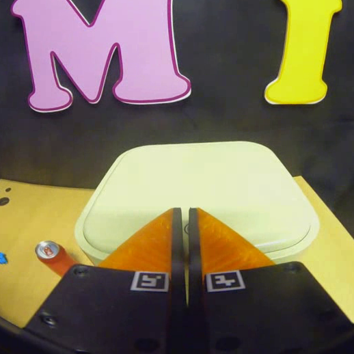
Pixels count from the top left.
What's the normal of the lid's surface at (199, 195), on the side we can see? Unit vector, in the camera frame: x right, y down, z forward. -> x=-0.07, y=-0.80, z=-0.59
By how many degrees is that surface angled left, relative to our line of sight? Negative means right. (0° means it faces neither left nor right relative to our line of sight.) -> 2
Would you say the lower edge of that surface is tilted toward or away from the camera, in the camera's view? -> Toward the camera
